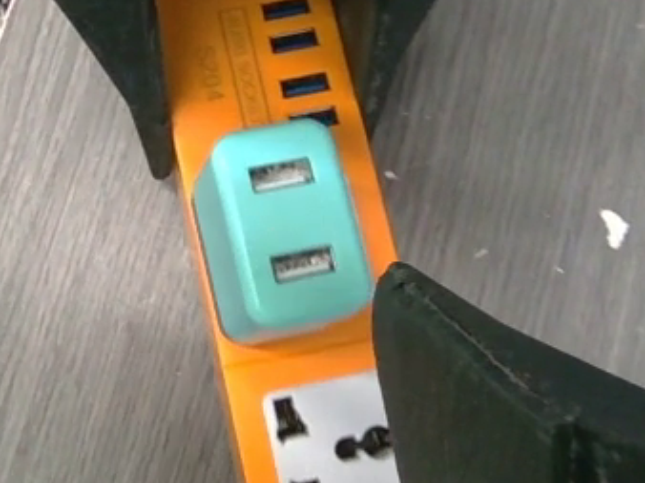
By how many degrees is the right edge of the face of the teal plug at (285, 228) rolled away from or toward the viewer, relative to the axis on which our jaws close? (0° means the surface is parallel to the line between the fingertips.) away by 4 deg
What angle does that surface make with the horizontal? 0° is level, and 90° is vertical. 10 deg
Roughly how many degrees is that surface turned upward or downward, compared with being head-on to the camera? up by 8 deg
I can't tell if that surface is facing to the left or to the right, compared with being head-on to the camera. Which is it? right
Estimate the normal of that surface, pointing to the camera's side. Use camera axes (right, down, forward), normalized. (0.23, -0.12, -0.97)
